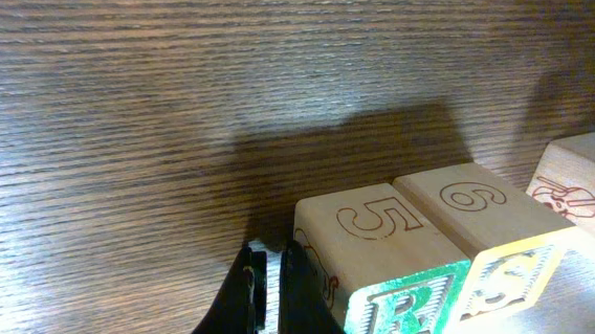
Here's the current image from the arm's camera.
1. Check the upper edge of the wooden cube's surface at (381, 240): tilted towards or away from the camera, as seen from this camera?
away
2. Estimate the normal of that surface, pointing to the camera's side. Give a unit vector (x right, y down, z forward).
[0.05, -0.82, -0.57]
